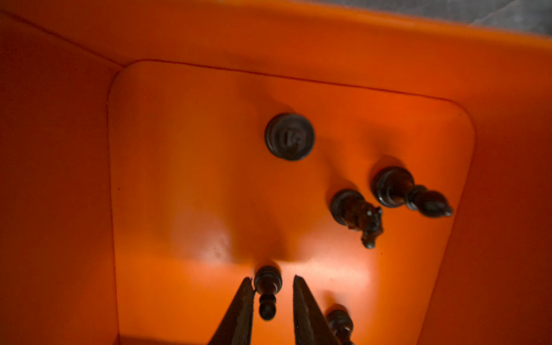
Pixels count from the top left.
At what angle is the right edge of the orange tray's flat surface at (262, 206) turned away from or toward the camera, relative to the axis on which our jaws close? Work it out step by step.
Normal (right, down, forward): [0.01, 0.19, -0.98]
Line between the fingertips: [1.00, 0.00, 0.02]
Result: toward by 1°

